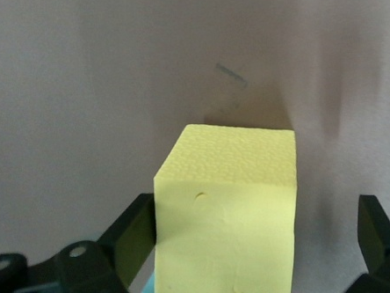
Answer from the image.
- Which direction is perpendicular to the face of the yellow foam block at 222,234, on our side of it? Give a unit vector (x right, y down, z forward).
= (-0.31, 0.39, -0.87)
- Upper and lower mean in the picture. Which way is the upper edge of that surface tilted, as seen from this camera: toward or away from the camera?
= toward
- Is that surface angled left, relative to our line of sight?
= yep
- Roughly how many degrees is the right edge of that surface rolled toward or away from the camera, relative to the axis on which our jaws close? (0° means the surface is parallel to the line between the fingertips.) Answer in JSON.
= {"direction": "toward", "degrees": 5}
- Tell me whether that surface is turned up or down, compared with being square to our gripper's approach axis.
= down
